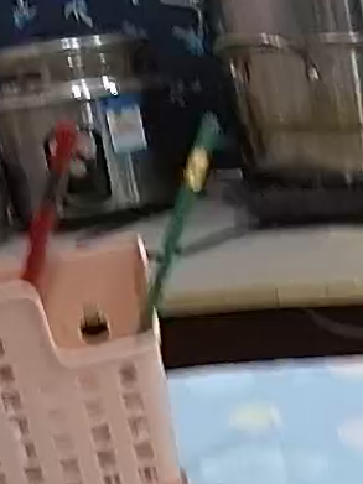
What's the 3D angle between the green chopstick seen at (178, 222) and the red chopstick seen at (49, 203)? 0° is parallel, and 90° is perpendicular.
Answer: 20 degrees
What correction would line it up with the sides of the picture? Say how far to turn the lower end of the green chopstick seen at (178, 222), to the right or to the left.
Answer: turn it right by 19 degrees
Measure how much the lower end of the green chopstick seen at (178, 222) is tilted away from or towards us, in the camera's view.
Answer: towards by 7 degrees
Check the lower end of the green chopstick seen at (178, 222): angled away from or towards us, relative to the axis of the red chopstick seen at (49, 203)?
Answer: towards
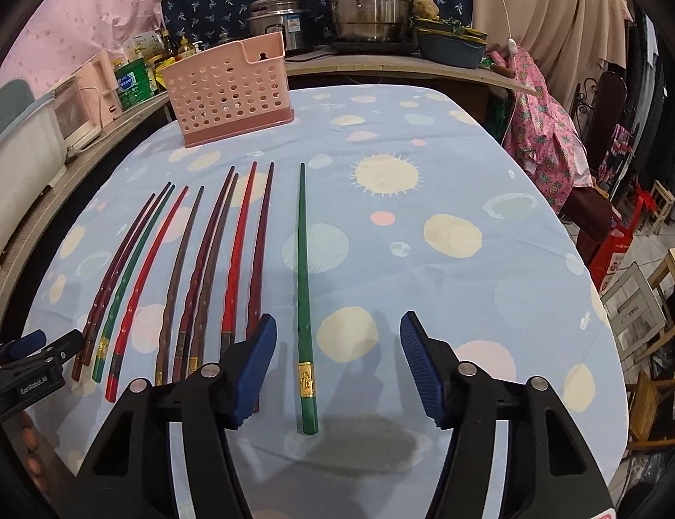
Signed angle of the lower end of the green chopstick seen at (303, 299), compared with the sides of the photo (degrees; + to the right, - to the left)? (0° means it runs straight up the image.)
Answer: 2
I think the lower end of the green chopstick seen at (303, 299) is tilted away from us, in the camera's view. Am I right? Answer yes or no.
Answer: no
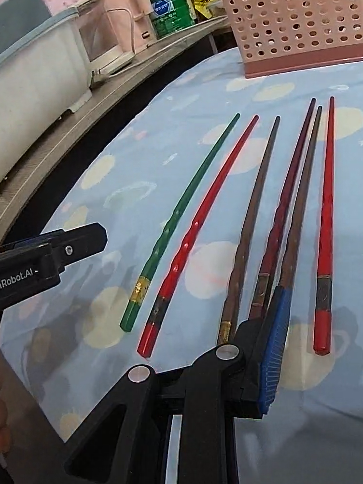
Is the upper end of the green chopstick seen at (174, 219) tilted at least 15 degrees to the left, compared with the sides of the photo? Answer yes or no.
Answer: no
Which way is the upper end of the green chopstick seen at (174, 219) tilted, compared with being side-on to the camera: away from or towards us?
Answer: away
